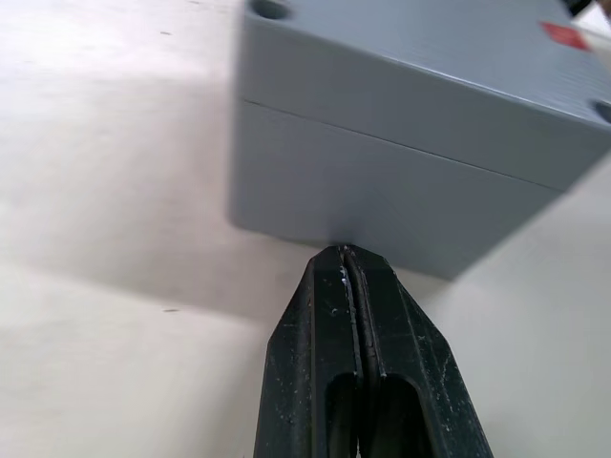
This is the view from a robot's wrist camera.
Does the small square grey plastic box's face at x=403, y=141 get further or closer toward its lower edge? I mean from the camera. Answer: Further
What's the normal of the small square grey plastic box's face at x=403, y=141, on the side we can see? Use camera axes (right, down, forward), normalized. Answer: (-0.11, 0.77, -0.63)
